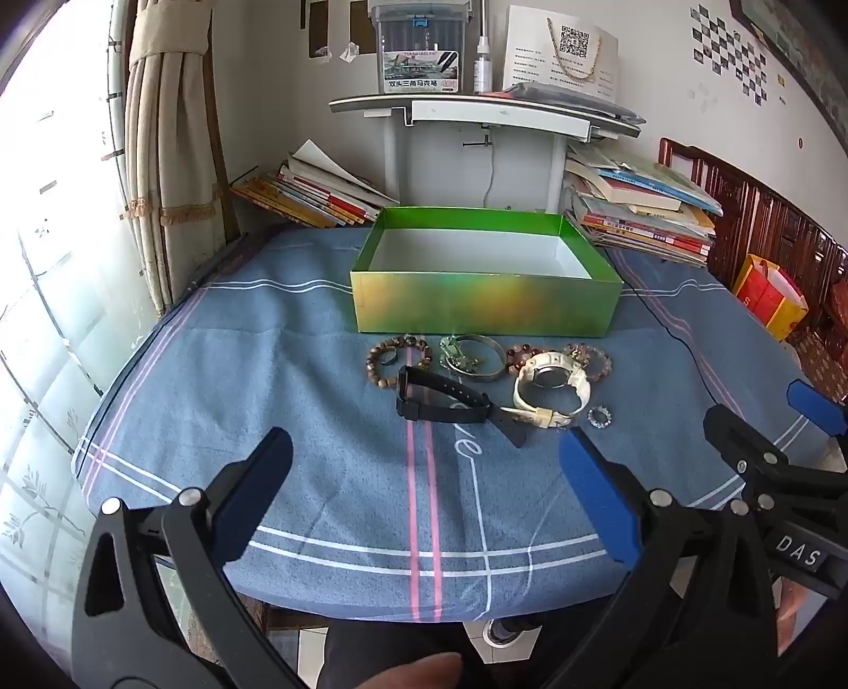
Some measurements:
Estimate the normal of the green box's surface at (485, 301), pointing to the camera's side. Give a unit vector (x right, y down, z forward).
(-0.04, 0.67, -0.74)
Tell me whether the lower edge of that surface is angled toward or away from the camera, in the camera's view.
Away from the camera.
